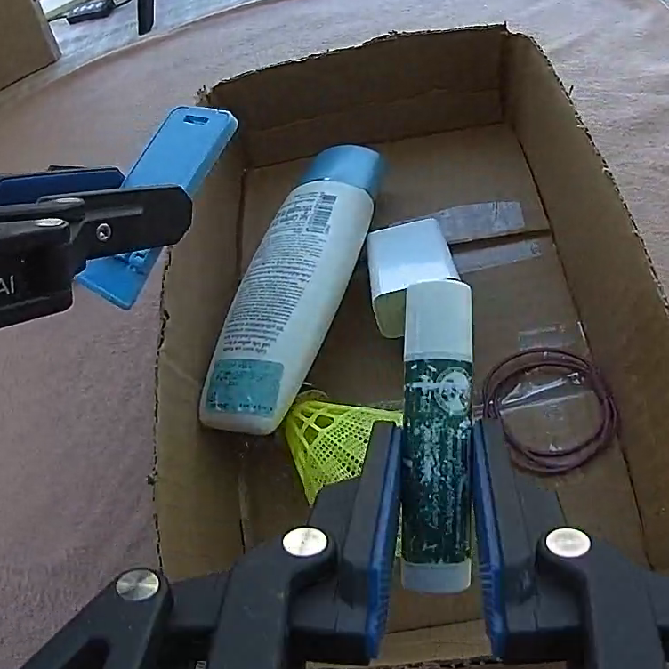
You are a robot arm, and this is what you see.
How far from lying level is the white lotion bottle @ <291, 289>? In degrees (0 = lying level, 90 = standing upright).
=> 5°
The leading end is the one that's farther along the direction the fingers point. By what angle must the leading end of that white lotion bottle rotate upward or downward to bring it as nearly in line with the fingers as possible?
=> Turn it down by 41°
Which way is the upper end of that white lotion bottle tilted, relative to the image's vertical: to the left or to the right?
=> Right
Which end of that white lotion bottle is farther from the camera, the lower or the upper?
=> Upper
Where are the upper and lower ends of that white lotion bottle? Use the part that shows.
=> <366, 147> and <223, 434>
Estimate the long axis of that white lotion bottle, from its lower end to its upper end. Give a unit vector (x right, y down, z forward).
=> (0.36, -0.83, 0.43)
